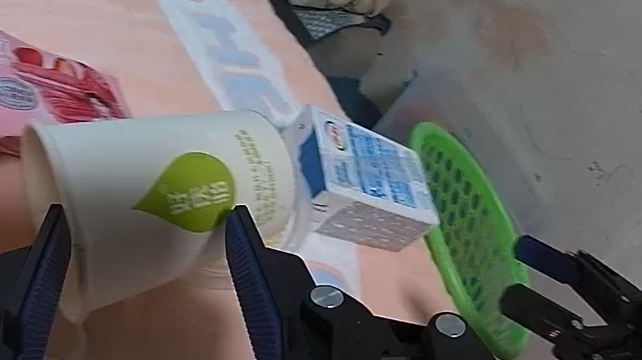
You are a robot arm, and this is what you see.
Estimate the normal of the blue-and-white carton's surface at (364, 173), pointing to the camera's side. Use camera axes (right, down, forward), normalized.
(0.63, -0.50, -0.59)
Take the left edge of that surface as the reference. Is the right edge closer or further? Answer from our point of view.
Further.
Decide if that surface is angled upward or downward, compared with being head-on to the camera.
Up.
